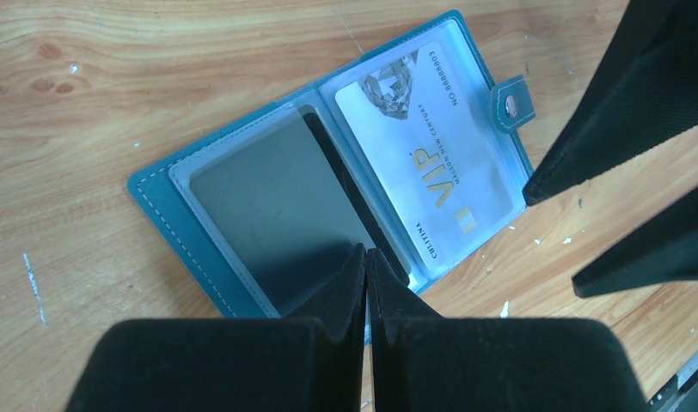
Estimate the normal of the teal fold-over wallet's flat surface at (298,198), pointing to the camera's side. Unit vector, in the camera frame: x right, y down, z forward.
[0.32, -0.01, -0.95]
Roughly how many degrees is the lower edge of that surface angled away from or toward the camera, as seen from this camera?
2 degrees toward the camera.
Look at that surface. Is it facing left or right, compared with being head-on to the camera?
Right.
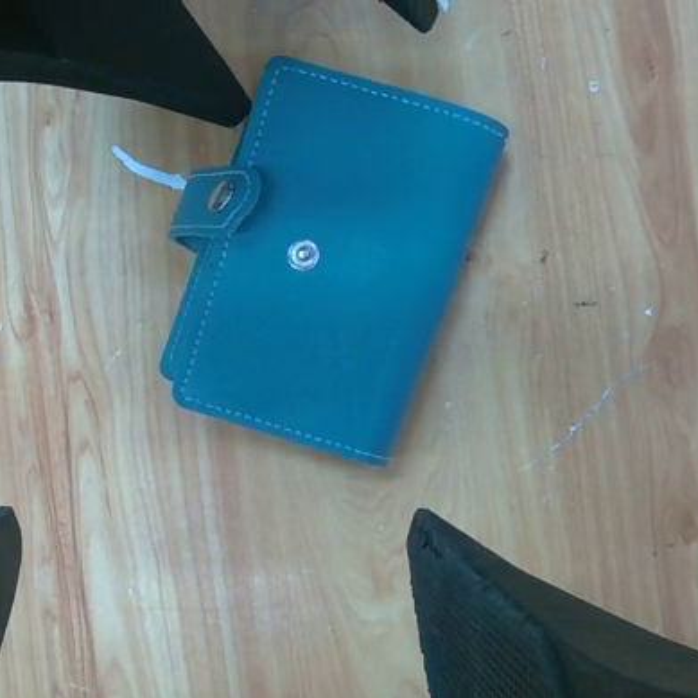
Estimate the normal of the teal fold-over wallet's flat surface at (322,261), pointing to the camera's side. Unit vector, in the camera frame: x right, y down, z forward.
[0.09, -0.06, -0.99]
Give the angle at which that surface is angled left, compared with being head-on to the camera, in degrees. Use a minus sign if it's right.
-3
